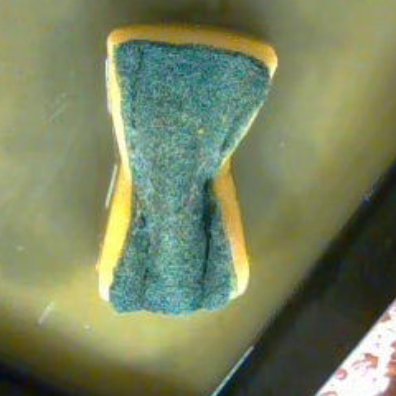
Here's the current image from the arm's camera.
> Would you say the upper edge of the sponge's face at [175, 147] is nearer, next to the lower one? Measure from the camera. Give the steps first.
Normal (right, down, forward): (0.01, 0.43, -0.90)
Result: yes
